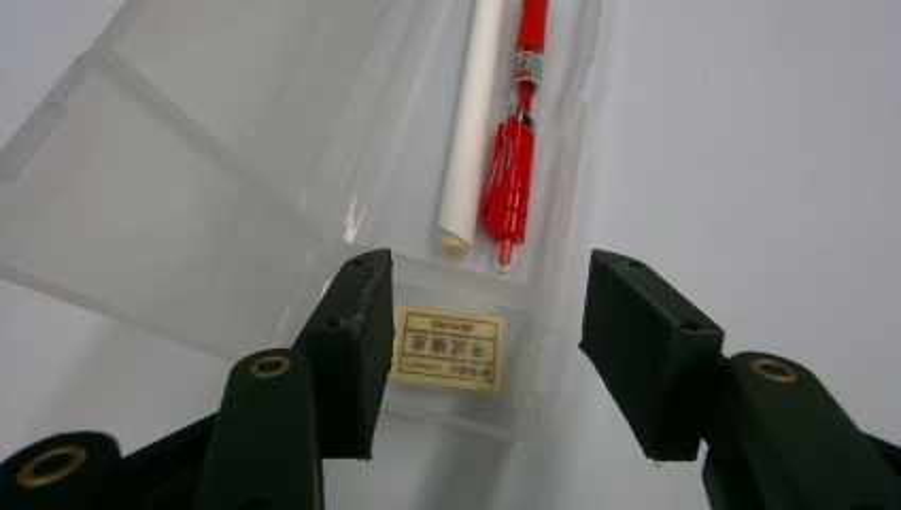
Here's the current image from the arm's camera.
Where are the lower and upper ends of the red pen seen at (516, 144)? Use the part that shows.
(497, 270) and (538, 0)

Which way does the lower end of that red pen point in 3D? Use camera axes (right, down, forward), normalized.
[-0.18, 0.91, -0.37]

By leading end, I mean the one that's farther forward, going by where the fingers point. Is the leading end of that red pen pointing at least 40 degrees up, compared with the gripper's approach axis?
yes

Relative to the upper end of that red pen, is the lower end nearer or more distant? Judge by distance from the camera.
nearer

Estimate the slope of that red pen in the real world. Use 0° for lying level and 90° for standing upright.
1 degree

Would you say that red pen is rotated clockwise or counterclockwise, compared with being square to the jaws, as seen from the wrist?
clockwise

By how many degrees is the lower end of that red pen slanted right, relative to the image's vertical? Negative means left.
-9

